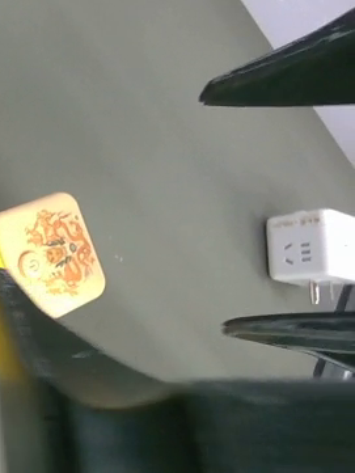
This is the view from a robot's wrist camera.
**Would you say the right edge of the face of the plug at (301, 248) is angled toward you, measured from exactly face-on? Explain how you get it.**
Normal (right, down, forward): x=-0.59, y=-0.14, z=-0.80
Result: yes

